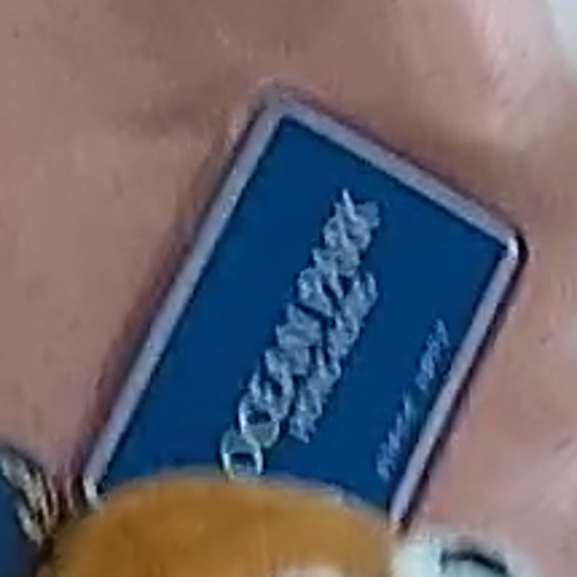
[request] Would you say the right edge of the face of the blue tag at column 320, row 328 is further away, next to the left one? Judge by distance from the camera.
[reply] yes
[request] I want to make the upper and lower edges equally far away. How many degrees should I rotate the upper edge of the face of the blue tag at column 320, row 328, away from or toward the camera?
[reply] turn it toward the camera by 16°
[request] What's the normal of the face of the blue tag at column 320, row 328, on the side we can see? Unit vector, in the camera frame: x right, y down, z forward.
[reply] x=0.44, y=-0.26, z=-0.86
